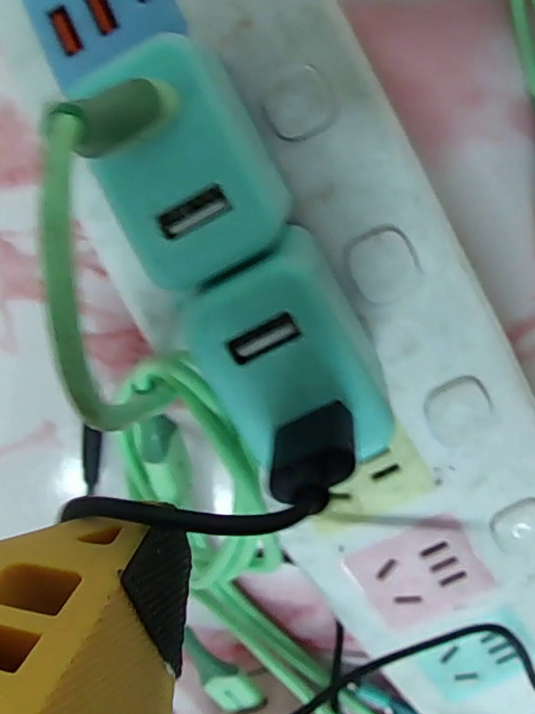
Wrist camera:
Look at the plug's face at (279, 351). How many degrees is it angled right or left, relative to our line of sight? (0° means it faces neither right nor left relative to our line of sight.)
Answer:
left by 1 degree
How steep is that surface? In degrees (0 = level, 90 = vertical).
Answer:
7 degrees
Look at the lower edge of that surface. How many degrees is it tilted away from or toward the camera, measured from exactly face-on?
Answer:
away from the camera by 12 degrees
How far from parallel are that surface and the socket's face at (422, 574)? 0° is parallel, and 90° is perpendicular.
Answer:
7 degrees
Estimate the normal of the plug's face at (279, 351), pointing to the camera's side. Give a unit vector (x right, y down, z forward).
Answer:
x=-0.04, y=0.21, z=-0.98
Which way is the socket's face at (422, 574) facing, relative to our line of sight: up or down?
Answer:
down
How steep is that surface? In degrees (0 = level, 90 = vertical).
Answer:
1 degree
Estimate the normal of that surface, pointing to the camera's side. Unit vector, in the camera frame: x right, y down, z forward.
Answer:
x=-0.06, y=0.33, z=-0.94
